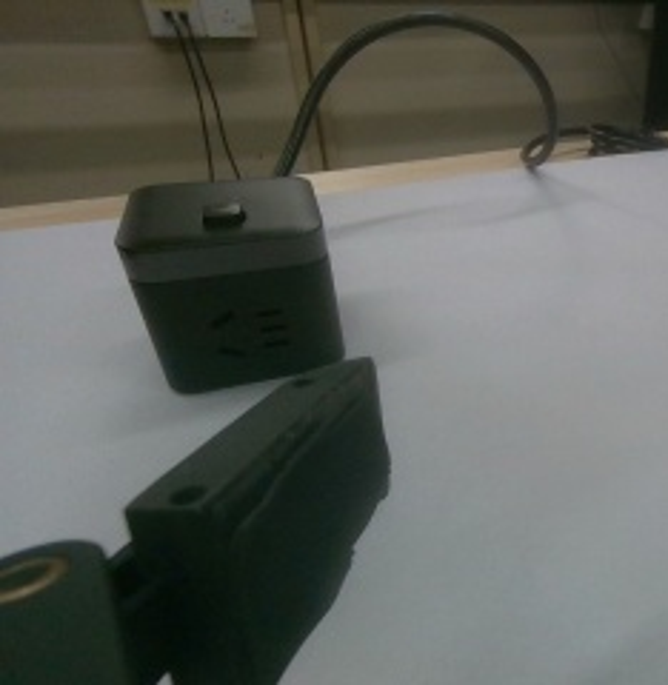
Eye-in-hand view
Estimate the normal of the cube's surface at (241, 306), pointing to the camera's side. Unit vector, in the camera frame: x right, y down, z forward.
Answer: [0.09, 0.51, -0.85]
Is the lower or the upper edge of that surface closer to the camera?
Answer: upper
